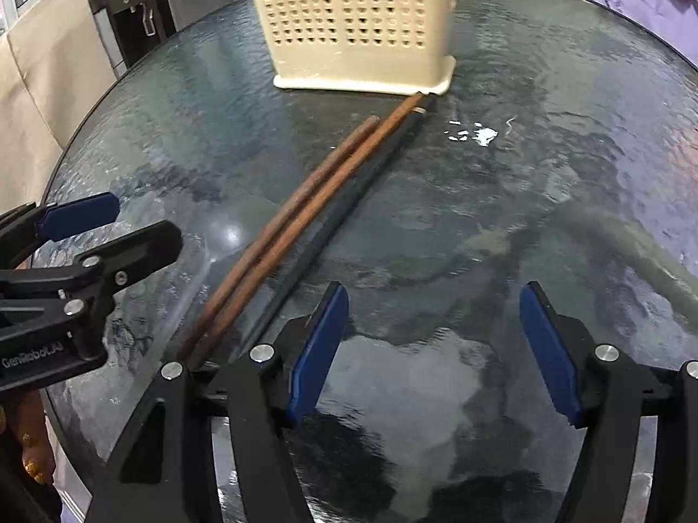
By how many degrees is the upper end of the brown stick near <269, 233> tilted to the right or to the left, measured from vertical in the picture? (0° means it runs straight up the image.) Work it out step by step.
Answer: Ends: upper <376, 116>; lower <177, 359>
Result: 39 degrees right
